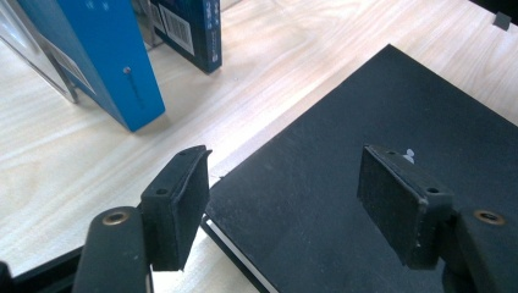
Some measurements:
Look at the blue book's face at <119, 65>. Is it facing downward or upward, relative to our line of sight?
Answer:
downward
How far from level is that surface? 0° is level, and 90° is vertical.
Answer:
90°
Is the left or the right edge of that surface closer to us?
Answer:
the left edge
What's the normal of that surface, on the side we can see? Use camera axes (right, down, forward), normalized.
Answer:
(0.68, 0.67, -0.29)
